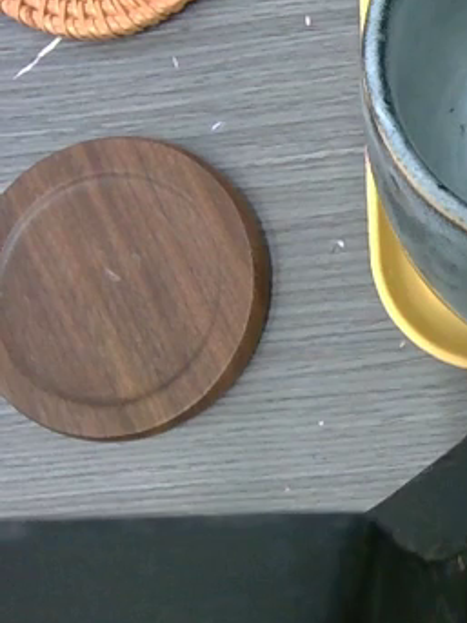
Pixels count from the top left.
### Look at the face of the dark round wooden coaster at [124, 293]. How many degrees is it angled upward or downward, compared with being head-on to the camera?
up by 7 degrees

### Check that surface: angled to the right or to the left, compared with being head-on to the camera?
left

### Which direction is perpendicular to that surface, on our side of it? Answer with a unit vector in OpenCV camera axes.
x=-0.49, y=-0.08, z=-0.87

